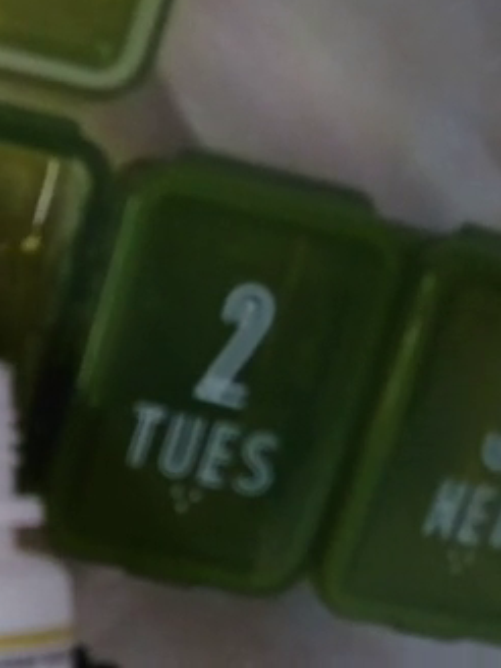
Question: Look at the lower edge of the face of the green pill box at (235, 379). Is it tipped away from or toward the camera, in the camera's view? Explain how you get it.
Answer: Normal (right, down, forward): (0.28, 0.10, -0.95)
Result: away

